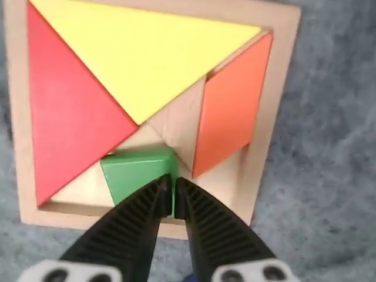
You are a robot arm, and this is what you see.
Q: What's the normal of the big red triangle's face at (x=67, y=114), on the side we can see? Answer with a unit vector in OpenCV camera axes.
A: x=-0.01, y=0.32, z=-0.95
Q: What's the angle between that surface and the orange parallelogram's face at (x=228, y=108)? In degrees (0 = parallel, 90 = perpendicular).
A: 3°
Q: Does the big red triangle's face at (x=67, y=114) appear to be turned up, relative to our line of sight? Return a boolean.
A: False
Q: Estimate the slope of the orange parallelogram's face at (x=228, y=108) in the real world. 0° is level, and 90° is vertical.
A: 1°
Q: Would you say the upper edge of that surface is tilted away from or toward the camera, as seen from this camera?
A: Toward
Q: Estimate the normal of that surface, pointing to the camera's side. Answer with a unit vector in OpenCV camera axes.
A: x=0.03, y=0.32, z=-0.95
